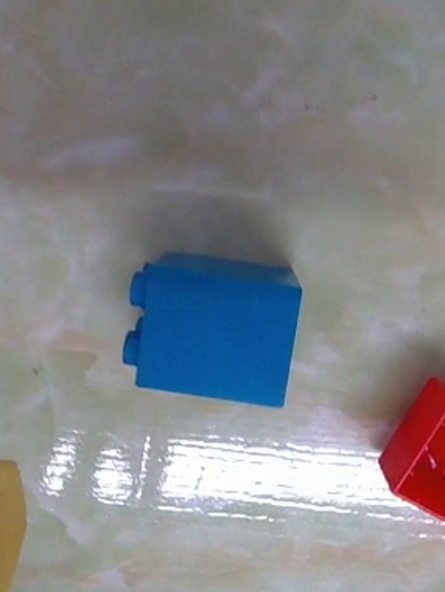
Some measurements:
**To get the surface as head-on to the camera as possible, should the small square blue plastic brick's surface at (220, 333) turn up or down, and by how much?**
turn it 13 deg up

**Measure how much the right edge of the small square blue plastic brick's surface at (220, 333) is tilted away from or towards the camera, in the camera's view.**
2 deg towards

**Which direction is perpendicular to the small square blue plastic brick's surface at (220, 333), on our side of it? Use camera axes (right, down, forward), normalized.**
[-0.03, 0.16, -0.99]

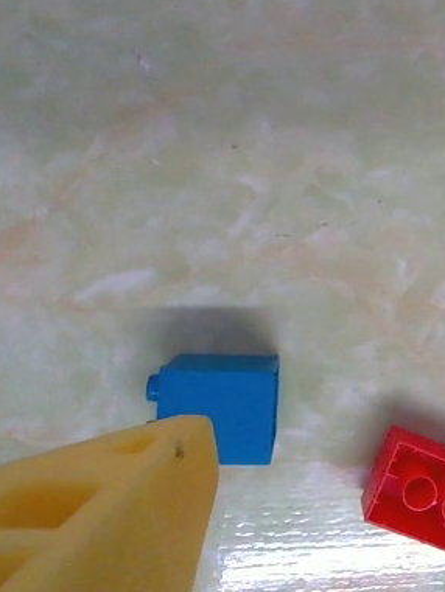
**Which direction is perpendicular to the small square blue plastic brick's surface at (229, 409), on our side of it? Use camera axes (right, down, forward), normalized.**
[-0.14, 0.06, -0.99]

